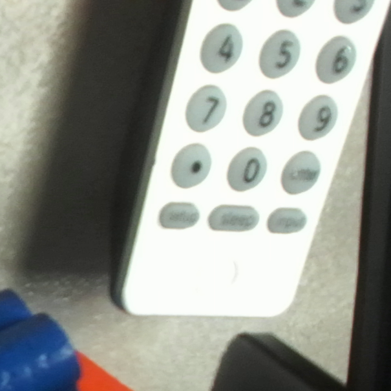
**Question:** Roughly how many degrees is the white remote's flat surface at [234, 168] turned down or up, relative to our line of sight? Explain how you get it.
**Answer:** Normal (right, down, forward): [0.64, 0.16, -0.75]
Result: down by 10°

